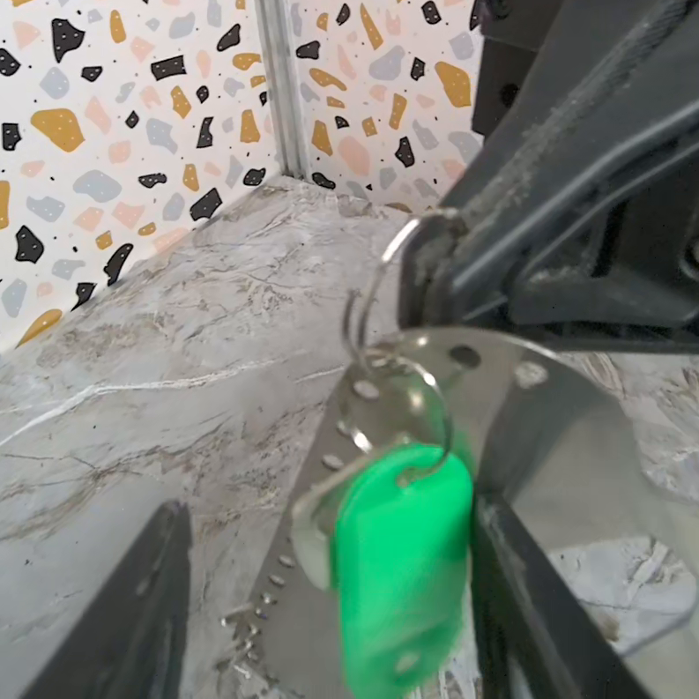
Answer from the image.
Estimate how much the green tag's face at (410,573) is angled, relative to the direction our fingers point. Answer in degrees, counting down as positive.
-12
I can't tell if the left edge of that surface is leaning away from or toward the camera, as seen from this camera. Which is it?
toward
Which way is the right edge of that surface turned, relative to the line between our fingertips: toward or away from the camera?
away
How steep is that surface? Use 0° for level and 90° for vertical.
77 degrees
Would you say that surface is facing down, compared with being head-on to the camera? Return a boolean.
true
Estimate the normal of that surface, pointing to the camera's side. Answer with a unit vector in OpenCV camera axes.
[0.27, 0.45, -0.85]
